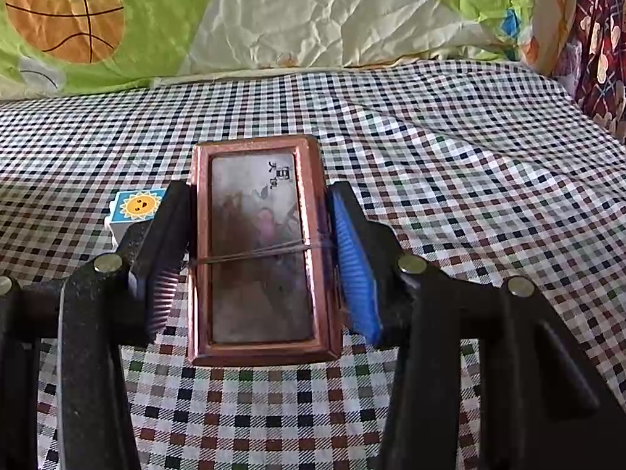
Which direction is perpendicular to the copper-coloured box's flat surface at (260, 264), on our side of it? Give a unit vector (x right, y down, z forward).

(0.00, -0.25, -0.97)

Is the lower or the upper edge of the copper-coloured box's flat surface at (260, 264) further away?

upper

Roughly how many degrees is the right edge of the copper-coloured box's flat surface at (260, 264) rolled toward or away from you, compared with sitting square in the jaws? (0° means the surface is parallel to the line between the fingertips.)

8° toward

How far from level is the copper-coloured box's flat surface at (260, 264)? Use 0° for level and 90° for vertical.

30°

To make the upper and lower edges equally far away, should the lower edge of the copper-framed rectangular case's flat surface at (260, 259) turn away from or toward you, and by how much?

turn it 11° away from me

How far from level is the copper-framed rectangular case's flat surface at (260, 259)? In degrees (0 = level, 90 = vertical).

30°

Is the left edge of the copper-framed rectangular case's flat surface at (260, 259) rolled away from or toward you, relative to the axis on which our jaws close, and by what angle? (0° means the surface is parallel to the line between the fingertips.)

8° away

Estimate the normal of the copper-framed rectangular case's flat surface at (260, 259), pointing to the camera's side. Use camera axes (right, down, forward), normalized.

(0.00, -0.24, -0.97)

